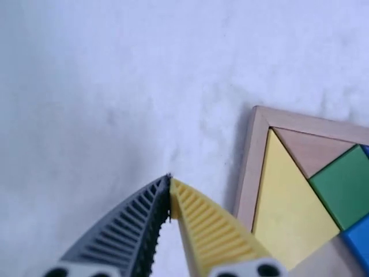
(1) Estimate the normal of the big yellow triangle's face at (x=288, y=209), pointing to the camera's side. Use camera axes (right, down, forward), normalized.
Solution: [0.06, 0.00, -1.00]
